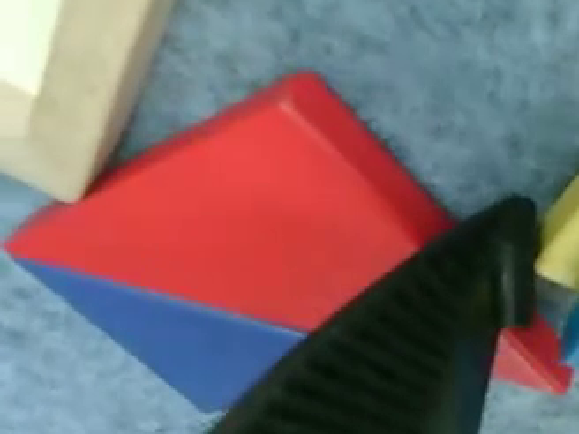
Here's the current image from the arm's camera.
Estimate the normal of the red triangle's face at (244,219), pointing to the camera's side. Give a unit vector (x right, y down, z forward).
x=-0.39, y=0.71, z=-0.58

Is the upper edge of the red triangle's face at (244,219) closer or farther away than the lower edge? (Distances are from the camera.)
Closer

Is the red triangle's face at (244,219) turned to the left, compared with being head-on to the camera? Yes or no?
Yes

